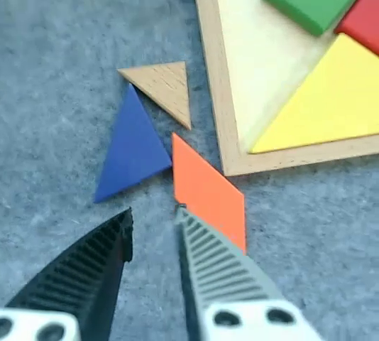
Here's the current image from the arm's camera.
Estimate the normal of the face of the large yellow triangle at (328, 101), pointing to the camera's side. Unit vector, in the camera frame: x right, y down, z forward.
(-0.03, 0.08, -1.00)
